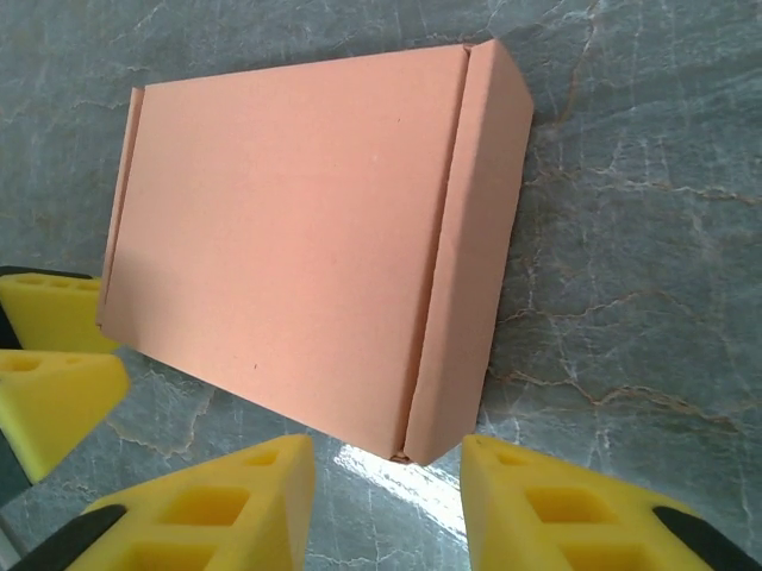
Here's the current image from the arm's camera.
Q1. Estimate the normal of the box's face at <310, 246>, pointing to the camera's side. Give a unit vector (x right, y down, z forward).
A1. (-0.54, -0.07, -0.84)

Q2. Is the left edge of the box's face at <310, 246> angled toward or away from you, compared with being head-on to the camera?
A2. Away from me

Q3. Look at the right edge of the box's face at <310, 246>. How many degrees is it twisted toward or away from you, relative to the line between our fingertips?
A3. 32° toward me

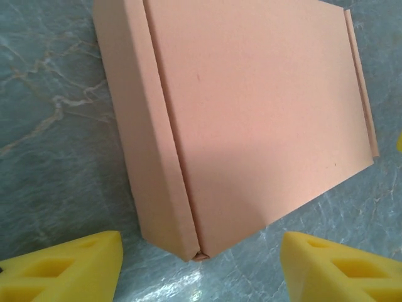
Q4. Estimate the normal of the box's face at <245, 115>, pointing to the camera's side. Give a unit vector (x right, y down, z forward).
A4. (0.56, -0.11, -0.82)

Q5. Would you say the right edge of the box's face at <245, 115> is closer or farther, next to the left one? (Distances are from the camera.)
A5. Farther

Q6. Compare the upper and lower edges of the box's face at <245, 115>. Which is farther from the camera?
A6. The upper edge

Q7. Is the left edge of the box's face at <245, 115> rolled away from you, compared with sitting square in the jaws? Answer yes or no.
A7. No

